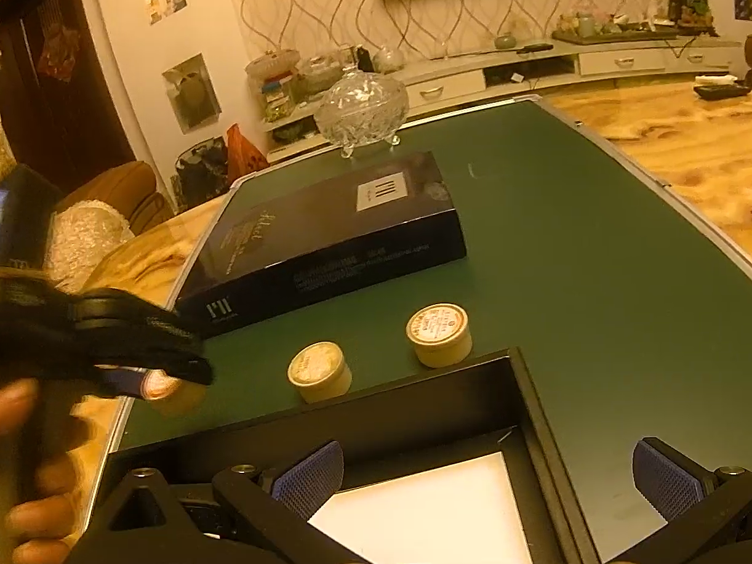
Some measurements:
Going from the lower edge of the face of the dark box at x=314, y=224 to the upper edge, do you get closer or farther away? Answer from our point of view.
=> Farther away
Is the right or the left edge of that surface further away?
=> Left
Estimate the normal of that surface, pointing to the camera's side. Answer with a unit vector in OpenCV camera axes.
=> [-0.30, -0.78, -0.54]
